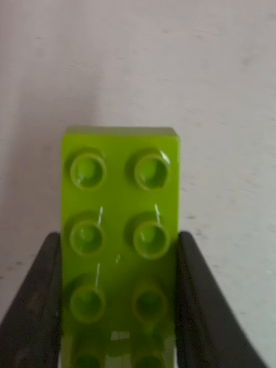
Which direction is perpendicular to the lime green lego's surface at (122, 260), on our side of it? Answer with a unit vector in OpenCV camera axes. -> [0.10, 0.31, -0.95]
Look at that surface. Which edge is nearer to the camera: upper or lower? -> the upper edge
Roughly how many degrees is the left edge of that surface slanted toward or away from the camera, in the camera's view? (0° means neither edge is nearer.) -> 3° toward the camera
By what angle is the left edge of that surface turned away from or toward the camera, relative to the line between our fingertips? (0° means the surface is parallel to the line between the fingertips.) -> 1° toward the camera
